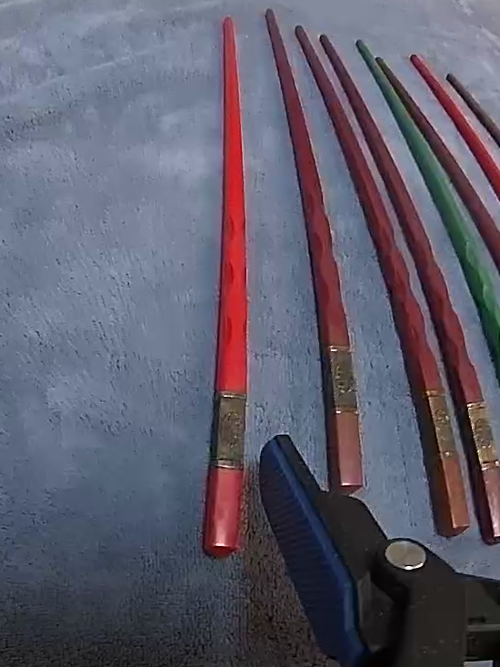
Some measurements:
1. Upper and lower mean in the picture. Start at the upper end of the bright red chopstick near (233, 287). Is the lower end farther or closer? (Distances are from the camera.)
Closer
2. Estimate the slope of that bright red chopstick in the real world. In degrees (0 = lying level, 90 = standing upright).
0°
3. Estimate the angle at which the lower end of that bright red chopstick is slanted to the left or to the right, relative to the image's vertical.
To the left by 1°
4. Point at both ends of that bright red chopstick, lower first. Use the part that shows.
(220, 556) and (227, 17)
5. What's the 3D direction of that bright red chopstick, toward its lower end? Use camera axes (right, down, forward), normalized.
[0.00, 0.85, -0.53]
